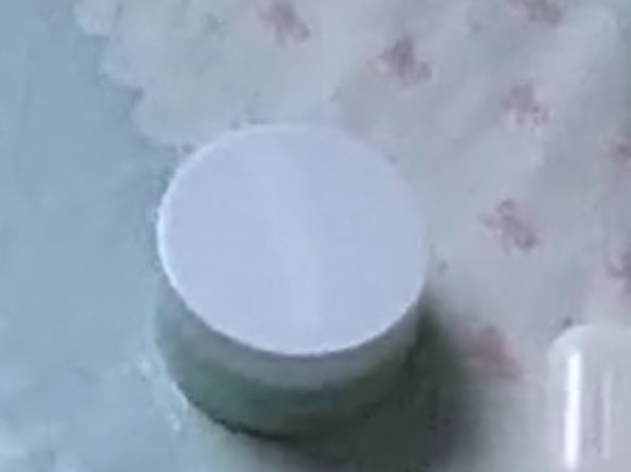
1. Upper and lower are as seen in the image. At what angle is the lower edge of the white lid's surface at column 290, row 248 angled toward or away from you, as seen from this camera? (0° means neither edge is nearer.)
toward by 31 degrees
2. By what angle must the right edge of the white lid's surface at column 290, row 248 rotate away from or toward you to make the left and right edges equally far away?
turn it toward me by 6 degrees
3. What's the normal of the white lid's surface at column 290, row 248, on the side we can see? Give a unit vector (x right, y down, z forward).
(0.10, -0.52, -0.84)
